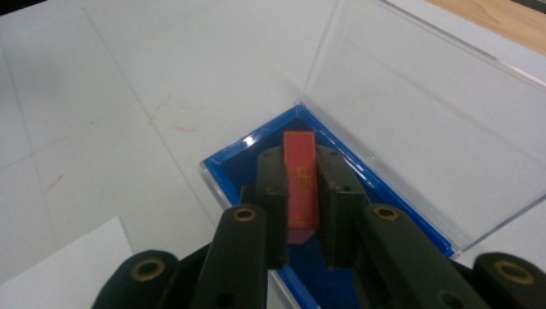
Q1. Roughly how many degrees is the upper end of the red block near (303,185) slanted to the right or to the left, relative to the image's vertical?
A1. To the left by 5 degrees

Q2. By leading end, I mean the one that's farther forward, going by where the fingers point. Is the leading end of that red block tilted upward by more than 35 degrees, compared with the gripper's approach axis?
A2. Yes

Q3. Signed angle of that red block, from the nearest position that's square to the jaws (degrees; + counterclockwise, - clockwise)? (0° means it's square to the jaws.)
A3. 3

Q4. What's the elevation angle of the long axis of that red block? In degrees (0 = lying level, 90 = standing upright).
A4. 6 degrees

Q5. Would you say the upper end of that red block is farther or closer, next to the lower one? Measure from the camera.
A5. Farther

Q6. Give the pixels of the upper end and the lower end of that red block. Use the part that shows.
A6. (298,131) and (308,242)

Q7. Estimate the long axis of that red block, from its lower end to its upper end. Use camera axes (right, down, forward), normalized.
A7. x=-0.04, y=-0.90, z=0.44

